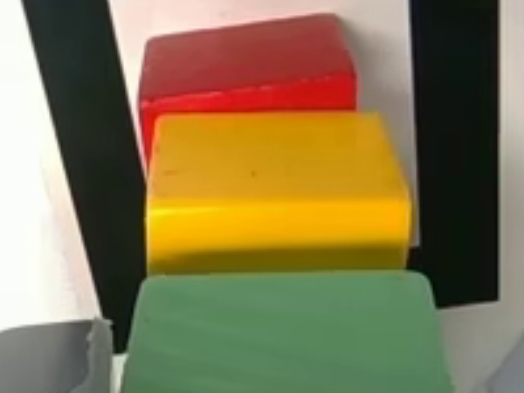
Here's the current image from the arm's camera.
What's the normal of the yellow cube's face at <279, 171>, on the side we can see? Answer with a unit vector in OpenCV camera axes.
x=-0.02, y=-0.90, z=-0.44
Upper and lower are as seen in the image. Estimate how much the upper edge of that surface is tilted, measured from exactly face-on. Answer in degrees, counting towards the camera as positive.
-65
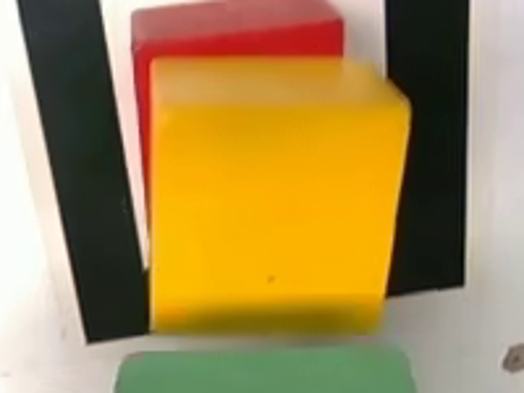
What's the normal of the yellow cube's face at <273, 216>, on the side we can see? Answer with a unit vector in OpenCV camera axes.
x=0.10, y=0.30, z=-0.95
